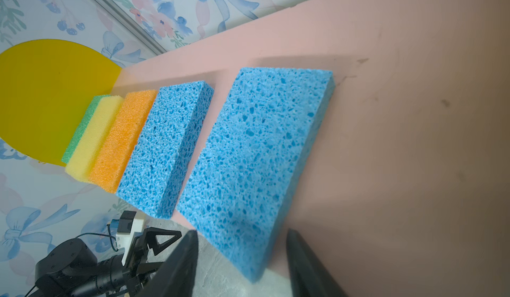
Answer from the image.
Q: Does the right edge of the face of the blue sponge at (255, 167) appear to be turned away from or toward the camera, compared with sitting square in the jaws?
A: toward the camera
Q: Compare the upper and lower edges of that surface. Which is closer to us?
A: the lower edge
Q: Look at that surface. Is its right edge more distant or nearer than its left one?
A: nearer
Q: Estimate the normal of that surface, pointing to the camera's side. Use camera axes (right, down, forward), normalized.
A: [-0.43, -0.32, -0.84]
